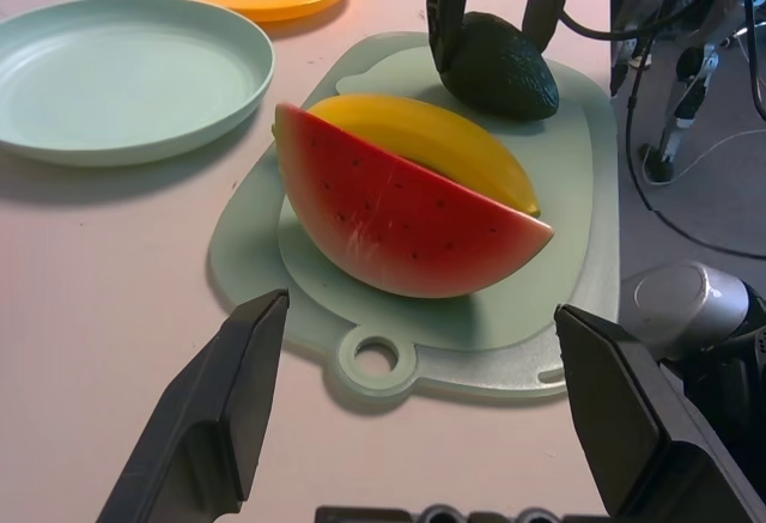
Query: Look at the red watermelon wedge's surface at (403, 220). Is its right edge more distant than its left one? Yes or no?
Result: no
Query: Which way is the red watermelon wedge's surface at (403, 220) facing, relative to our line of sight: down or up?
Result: down
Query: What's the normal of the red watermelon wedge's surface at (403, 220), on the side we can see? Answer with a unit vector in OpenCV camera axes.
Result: [-0.38, 0.27, -0.88]
